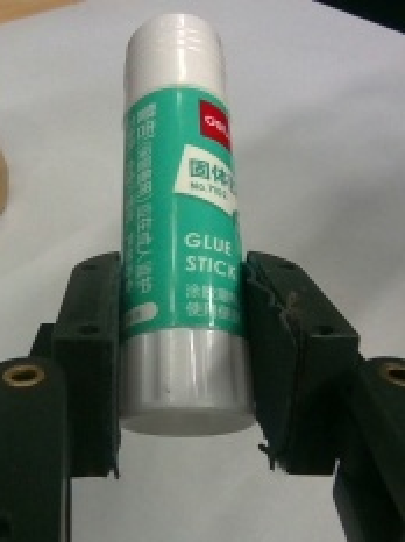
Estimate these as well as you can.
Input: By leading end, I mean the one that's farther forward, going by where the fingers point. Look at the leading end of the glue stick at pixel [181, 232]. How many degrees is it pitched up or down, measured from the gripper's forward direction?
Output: 49° up
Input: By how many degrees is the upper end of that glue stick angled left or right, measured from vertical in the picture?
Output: 1° left
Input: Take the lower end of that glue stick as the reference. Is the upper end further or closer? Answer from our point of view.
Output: Further
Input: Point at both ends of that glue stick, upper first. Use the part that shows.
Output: [178, 14] and [184, 436]
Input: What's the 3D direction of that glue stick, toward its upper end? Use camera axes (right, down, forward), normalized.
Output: (-0.03, -0.91, 0.41)
